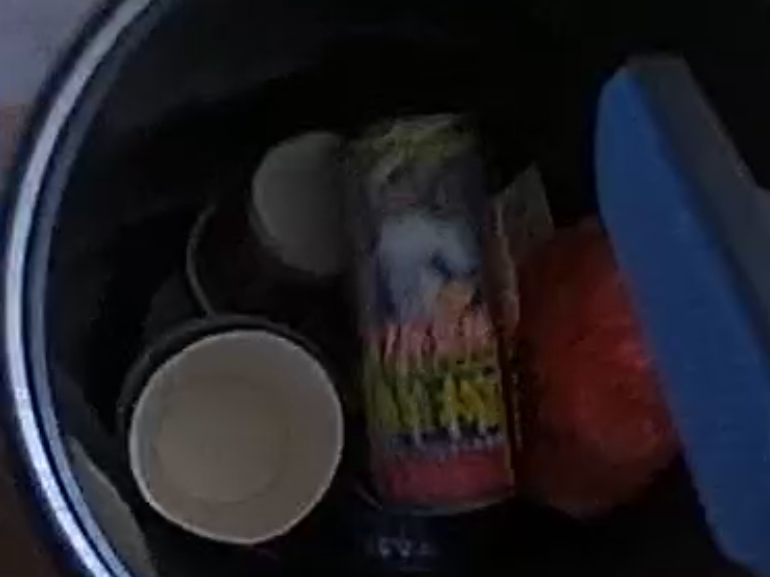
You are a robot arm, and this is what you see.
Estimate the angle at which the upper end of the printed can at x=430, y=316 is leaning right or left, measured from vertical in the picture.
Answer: left by 5 deg
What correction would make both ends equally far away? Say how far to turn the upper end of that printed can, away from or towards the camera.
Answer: turn it away from the camera by 4 deg
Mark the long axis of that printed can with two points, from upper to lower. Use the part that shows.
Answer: x=411, y=117 and x=447, y=514
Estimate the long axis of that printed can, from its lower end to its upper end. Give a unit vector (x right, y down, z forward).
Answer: x=-0.09, y=-1.00, z=-0.03
